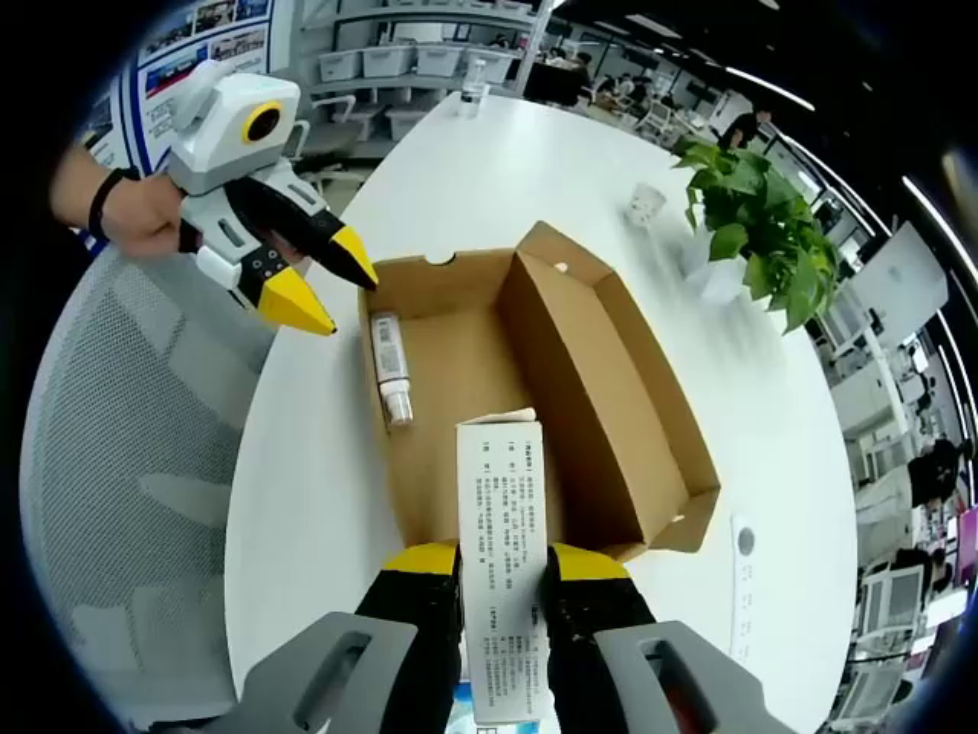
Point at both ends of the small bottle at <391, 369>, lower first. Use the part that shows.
<401, 425> and <384, 313>

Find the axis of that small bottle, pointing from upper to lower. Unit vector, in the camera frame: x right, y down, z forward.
x=0.26, y=0.88, z=-0.40

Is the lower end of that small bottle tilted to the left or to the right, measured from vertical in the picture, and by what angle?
9 degrees right

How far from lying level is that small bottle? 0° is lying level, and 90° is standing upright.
3 degrees

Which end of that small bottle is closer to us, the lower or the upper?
Lower

